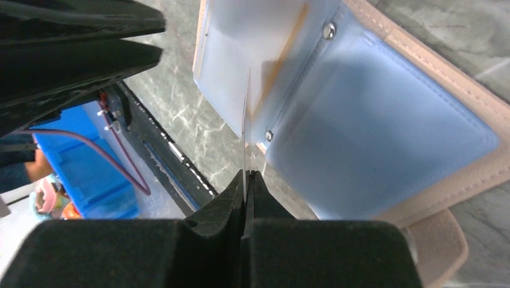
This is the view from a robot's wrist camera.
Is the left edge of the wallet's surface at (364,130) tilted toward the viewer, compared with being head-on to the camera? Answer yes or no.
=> No.
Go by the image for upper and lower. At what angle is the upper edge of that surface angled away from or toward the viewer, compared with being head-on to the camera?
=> 21° toward.
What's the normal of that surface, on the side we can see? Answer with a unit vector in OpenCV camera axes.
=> [-0.71, 0.36, -0.60]
